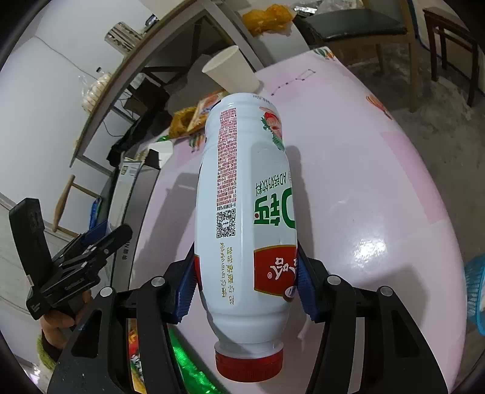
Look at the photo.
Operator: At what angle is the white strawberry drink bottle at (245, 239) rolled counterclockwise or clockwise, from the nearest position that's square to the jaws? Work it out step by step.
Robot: Ends: upper (241, 92); lower (250, 382)
Axis, lower to upper (right, down, forward): [-0.02, -0.96, 0.28]
Fingers: [0.03, -0.23, 0.97]
Result: CCW by 2°
